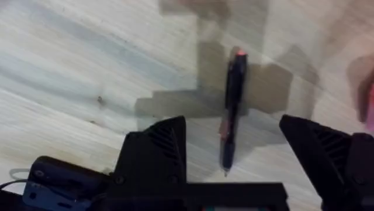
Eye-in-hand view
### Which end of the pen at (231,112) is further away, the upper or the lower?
lower

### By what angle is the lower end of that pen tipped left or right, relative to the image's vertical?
7 degrees left

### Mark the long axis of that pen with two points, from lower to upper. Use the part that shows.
(224,175) and (239,49)

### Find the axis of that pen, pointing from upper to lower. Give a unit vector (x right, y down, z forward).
x=0.00, y=0.89, z=0.46

